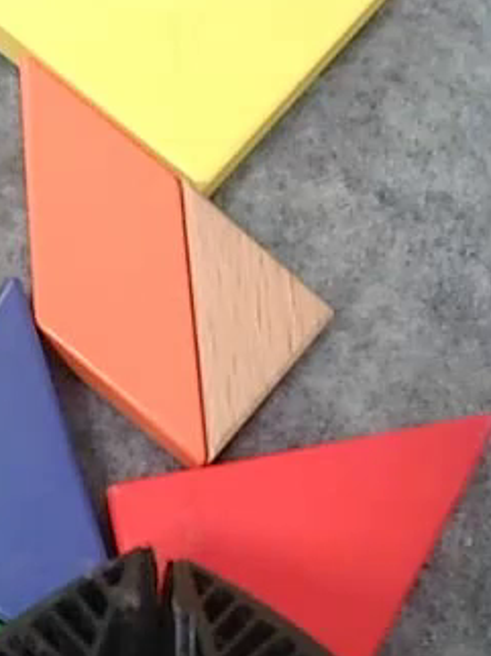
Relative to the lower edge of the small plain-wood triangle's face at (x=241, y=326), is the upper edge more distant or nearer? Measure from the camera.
more distant
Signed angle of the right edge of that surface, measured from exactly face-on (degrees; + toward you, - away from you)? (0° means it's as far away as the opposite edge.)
-15
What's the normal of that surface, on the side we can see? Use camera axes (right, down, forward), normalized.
[0.26, -0.33, -0.91]
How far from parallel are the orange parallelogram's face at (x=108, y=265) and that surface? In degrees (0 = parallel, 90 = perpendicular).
2 deg
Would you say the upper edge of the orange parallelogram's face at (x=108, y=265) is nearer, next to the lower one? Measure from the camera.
no
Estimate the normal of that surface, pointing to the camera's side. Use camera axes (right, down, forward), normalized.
[0.23, -0.32, -0.92]
